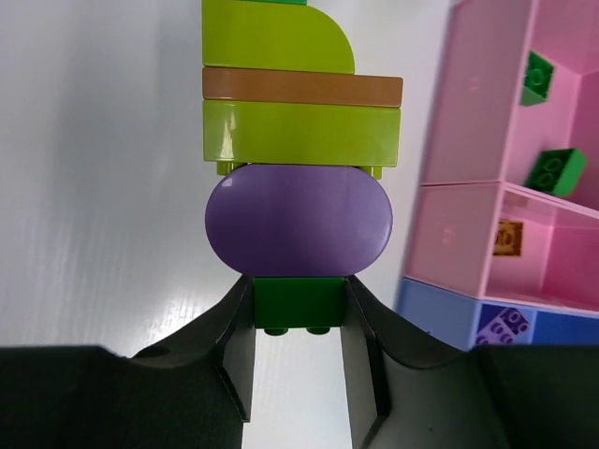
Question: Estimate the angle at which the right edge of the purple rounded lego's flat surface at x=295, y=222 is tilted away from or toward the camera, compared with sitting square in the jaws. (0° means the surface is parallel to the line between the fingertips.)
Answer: away by 4 deg

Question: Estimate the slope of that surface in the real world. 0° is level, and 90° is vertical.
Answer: 20 deg

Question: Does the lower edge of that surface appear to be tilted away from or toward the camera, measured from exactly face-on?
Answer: away

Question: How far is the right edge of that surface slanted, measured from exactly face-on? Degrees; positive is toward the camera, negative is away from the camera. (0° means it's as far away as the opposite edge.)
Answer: -2

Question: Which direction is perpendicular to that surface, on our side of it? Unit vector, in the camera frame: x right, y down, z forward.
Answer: x=0.05, y=0.19, z=-0.98

